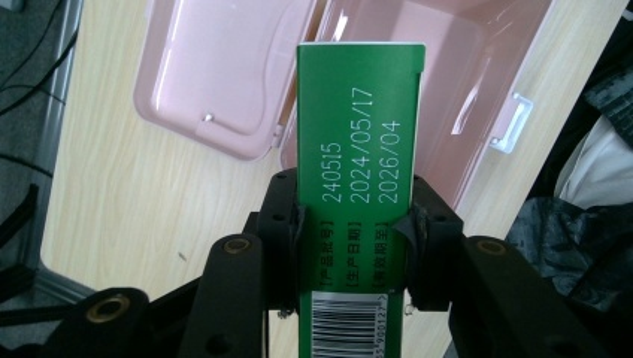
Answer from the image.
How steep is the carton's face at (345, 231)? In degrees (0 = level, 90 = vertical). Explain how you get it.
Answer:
Normal (right, down, forward): x=-0.05, y=0.18, z=-0.98
Up: x=-0.14, y=0.18, z=-0.97
Result: 5°
